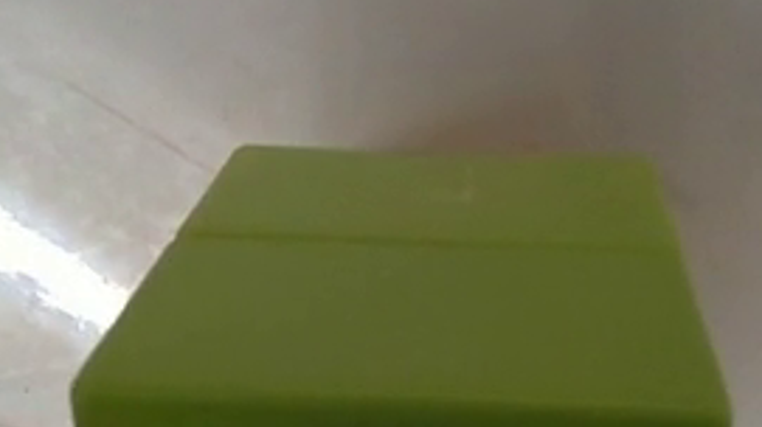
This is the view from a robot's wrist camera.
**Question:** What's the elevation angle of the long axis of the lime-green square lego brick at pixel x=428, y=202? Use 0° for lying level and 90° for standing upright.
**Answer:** 3°

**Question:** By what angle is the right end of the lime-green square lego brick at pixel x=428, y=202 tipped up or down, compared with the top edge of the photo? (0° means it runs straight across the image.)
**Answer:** 1° down

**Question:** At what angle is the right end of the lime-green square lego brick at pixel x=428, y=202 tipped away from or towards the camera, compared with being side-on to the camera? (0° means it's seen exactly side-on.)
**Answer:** 0°

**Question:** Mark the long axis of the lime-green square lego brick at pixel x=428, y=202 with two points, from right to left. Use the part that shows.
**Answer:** x=675, y=205 and x=184, y=199

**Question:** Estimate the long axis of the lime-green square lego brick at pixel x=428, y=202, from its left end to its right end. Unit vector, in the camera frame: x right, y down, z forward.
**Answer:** (1.00, 0.01, -0.04)

